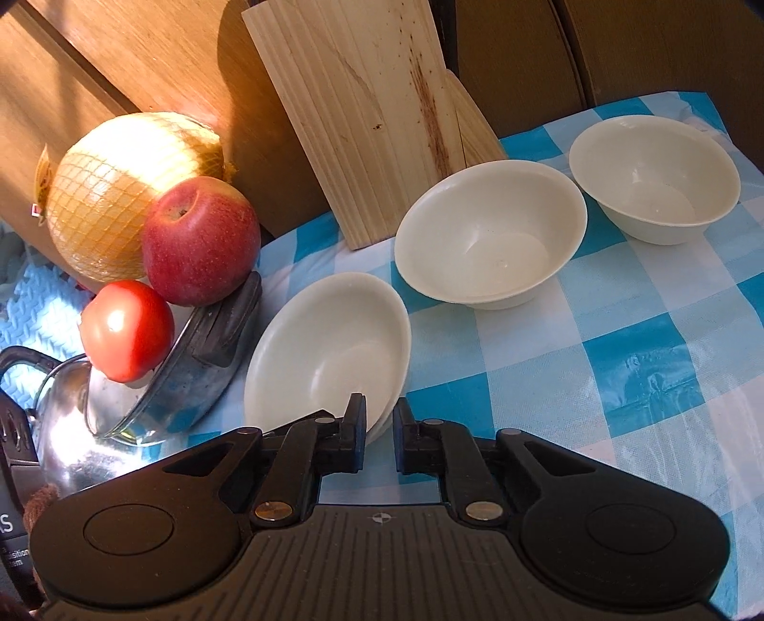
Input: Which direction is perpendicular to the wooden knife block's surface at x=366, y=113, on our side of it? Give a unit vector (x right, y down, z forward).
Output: x=0.00, y=0.78, z=-0.62
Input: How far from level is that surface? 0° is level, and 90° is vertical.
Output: 89 degrees
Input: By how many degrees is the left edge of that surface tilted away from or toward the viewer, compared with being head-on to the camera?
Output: Away by 2 degrees
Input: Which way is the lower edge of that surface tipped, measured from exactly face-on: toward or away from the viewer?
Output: Away
